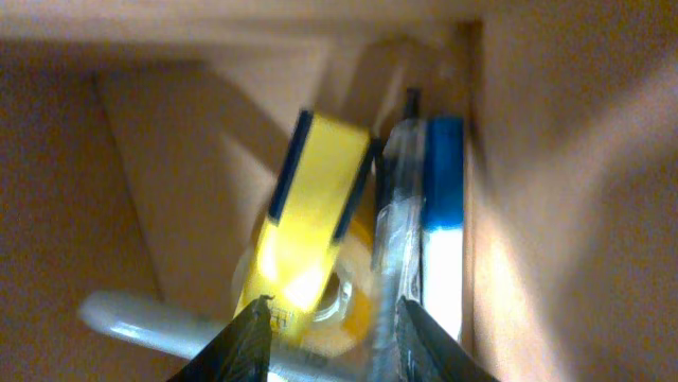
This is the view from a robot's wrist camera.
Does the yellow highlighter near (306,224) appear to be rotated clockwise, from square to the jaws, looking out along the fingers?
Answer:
yep
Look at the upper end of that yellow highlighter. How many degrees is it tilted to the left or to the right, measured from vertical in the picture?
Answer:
right by 17 deg
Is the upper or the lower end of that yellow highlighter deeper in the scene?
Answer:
lower
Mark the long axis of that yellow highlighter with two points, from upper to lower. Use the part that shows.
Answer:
(339,120) and (271,336)
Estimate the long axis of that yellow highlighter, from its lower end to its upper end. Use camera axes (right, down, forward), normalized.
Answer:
[0.31, -0.91, -0.28]
